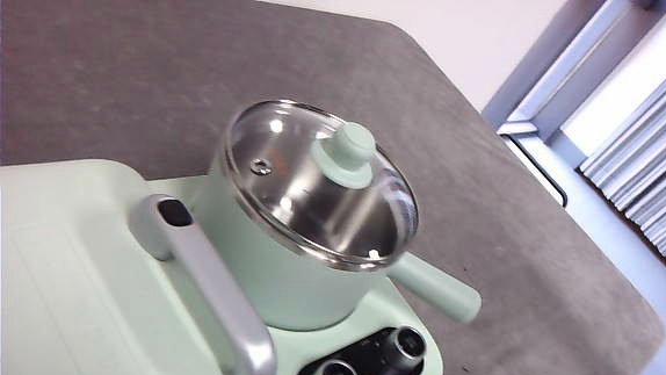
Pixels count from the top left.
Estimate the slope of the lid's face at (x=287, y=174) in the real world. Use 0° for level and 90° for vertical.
9 degrees
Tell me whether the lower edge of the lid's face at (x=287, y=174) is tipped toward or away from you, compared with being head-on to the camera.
toward me
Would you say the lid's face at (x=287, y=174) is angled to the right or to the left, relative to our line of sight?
to the right
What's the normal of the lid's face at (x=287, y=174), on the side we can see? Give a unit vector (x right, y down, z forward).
x=0.33, y=-0.67, z=-0.67
